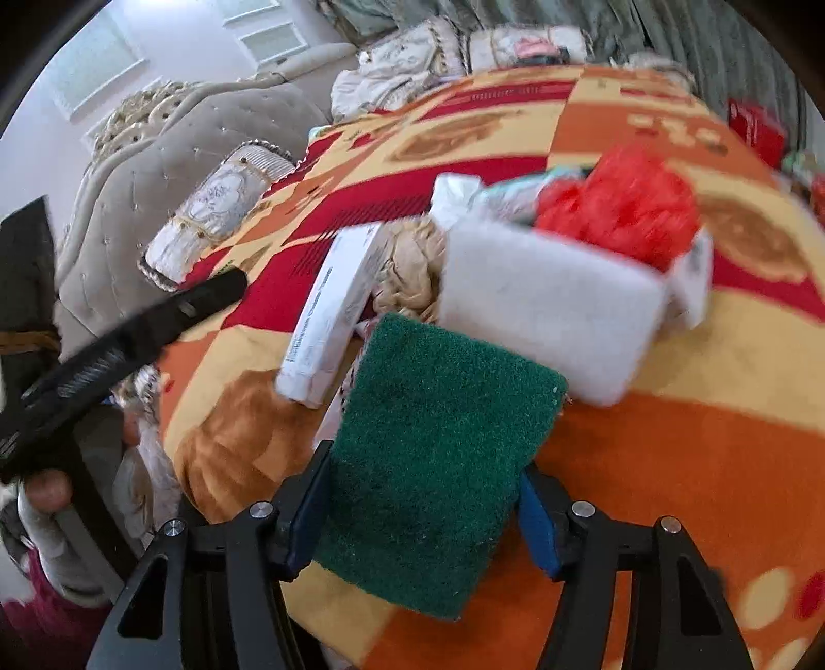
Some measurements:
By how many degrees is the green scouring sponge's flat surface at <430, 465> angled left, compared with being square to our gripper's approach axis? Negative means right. 14
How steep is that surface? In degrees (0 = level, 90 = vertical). 25 degrees.
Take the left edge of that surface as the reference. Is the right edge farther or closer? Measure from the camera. Closer.
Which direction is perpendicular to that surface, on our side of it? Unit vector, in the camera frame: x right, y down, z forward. x=-0.22, y=-0.24, z=-0.94
